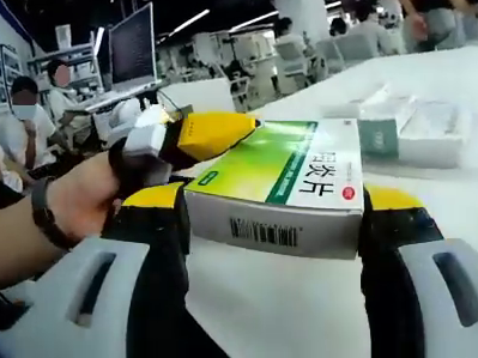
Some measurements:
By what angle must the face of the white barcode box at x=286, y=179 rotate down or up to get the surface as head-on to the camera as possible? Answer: Turn it 56 degrees down
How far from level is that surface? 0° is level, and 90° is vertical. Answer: 10 degrees
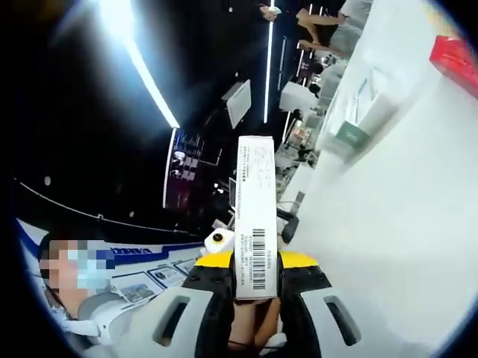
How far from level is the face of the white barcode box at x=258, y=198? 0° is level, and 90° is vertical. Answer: 90 degrees
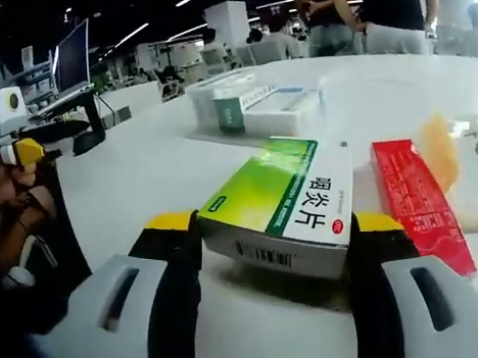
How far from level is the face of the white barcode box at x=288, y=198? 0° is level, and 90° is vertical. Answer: 7 degrees
